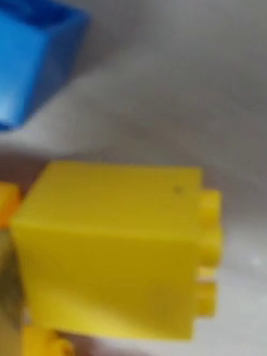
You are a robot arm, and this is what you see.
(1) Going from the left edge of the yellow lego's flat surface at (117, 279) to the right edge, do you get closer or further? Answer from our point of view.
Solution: closer
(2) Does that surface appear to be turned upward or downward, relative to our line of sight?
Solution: down
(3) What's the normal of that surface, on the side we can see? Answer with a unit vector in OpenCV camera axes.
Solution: x=-0.15, y=0.40, z=-0.91
